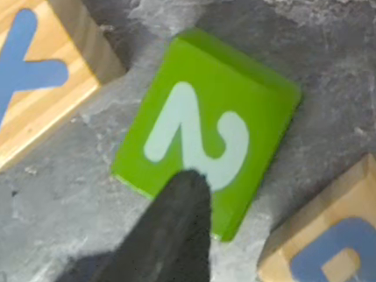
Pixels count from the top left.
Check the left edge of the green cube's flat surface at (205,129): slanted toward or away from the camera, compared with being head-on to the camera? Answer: Away.
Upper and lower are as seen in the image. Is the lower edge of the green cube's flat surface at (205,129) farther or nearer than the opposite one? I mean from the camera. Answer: Farther.
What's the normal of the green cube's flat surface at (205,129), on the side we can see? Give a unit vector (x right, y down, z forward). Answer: [-0.28, 0.25, -0.93]
